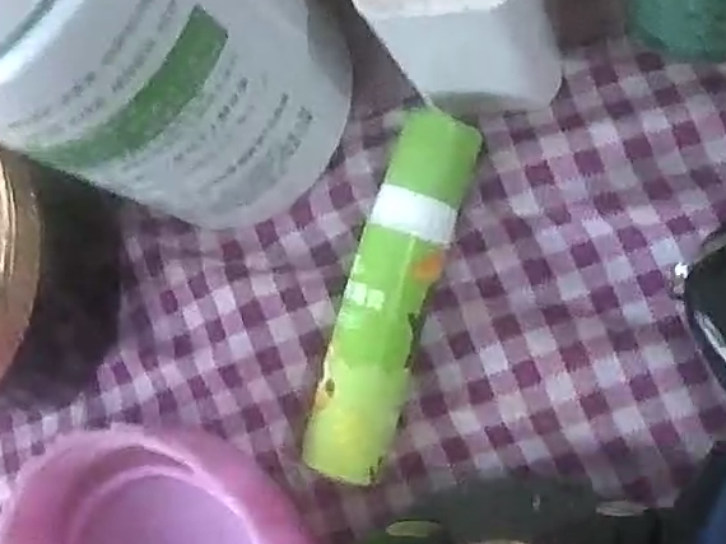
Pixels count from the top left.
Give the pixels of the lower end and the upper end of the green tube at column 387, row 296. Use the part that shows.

column 340, row 481 and column 445, row 113

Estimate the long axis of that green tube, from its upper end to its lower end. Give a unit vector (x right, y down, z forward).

x=-0.30, y=0.95, z=-0.02

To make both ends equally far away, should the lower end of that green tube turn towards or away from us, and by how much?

0 deg

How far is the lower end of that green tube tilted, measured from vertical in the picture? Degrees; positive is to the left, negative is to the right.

16

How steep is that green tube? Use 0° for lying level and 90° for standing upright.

0 deg

